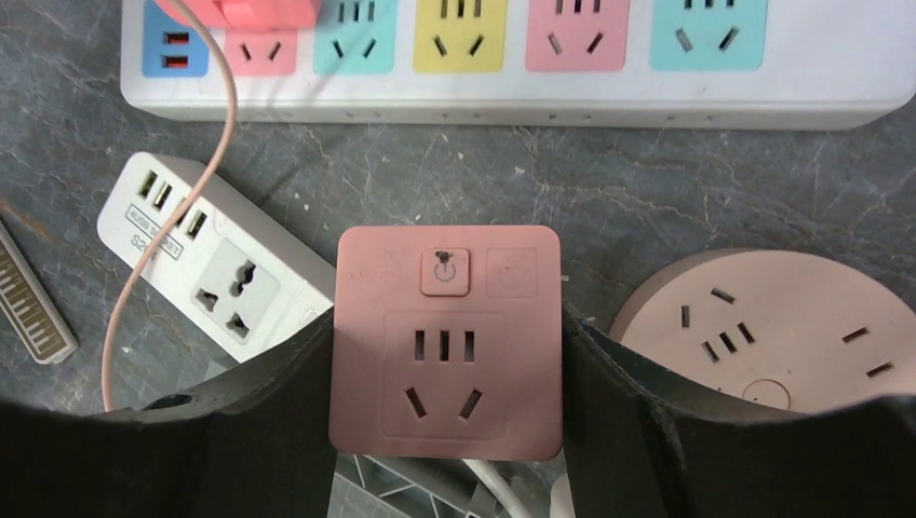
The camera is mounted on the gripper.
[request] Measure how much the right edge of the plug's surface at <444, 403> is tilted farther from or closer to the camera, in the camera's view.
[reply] closer to the camera by 6 degrees
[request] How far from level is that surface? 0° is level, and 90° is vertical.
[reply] 14 degrees
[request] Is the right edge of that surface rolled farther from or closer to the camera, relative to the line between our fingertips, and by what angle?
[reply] closer to the camera by 5 degrees
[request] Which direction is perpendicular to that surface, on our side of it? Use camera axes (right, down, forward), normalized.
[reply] (-0.08, -0.15, -0.99)
